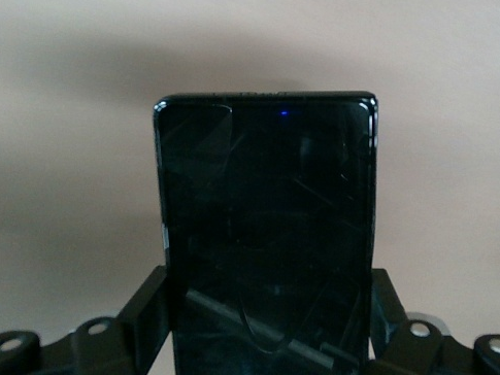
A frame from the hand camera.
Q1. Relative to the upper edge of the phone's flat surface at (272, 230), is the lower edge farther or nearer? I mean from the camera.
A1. Farther

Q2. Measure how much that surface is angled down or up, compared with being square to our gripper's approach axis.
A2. 6 degrees down

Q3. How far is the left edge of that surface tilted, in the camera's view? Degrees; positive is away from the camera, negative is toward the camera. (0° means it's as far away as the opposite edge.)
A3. 3

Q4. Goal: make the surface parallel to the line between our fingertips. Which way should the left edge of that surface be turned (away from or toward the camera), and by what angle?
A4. 0 degrees

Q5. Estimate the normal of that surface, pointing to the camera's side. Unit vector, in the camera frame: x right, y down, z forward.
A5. (-0.11, 0.32, -0.94)

